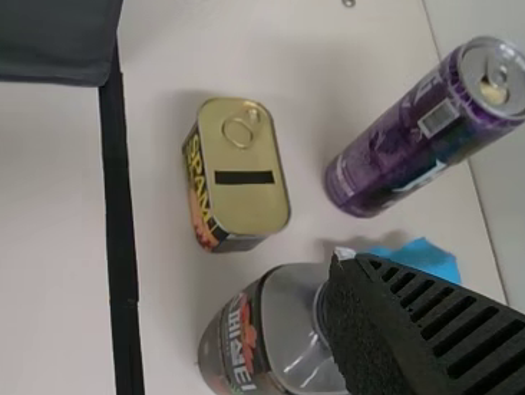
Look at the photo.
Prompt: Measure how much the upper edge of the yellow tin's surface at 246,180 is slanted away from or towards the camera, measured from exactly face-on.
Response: 28 degrees away from the camera

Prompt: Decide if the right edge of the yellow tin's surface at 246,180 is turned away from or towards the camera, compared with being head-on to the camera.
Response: away from the camera

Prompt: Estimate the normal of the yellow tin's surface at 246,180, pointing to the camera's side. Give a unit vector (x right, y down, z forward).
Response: [0.37, -0.42, -0.83]

